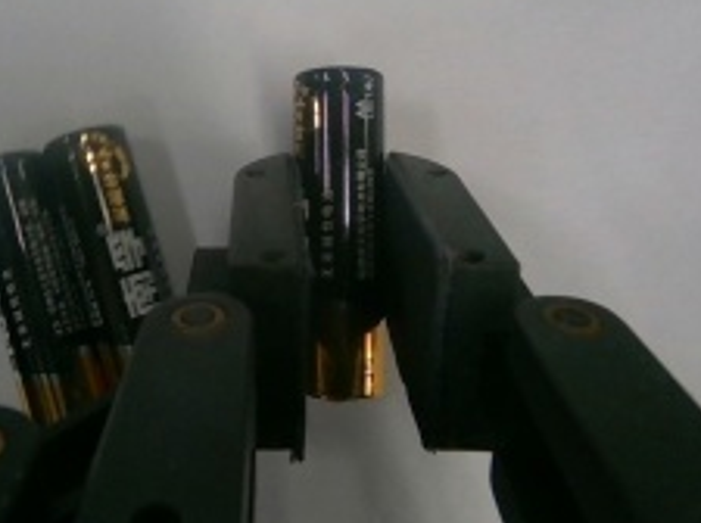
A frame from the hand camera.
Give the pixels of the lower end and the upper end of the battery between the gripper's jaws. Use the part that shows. (352, 399) and (331, 66)
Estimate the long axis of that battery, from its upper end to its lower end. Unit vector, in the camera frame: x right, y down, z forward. x=0.06, y=0.99, z=0.10
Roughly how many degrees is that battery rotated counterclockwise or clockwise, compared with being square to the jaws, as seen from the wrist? 4° CCW
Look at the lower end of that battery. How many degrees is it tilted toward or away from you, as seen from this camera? 3° away
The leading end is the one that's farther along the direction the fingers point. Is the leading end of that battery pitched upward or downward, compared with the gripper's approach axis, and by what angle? 71° up
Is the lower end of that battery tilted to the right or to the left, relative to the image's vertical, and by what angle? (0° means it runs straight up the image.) 3° right
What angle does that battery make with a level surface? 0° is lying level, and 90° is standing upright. 4°
